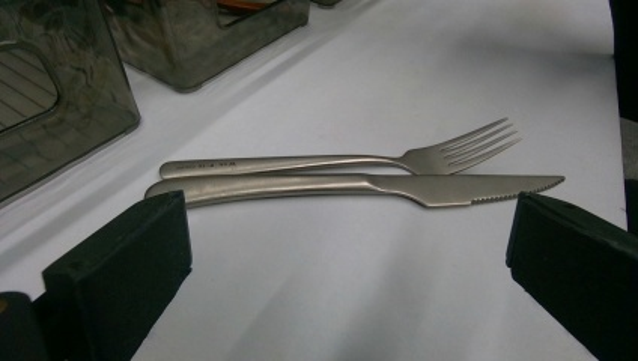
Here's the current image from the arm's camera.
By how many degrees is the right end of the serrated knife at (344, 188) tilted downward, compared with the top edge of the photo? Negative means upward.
0
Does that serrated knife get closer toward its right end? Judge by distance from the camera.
no
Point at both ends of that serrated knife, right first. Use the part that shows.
(563, 189) and (145, 186)
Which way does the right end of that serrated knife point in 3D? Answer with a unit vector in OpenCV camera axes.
x=0.99, y=0.01, z=0.12
